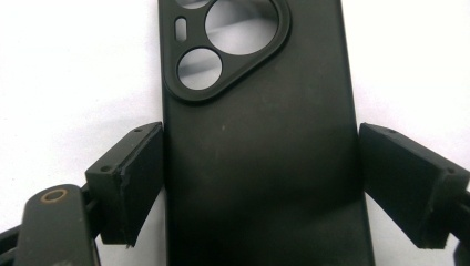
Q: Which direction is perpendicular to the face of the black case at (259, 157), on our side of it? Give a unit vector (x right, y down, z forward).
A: (-0.03, -0.12, -0.99)
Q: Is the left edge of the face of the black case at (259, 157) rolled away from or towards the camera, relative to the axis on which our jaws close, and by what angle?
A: 2 degrees away from the camera
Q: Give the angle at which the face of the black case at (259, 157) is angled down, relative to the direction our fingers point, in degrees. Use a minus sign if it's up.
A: -24
